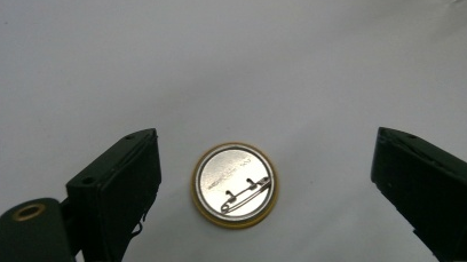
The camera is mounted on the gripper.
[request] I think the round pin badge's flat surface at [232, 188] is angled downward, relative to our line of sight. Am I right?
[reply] no
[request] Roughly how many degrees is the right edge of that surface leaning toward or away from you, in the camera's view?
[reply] 0°
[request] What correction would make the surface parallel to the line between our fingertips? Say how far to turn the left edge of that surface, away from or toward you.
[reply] turn it 2° away from me
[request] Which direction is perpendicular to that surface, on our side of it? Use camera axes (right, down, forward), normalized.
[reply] x=0.01, y=-0.49, z=-0.87
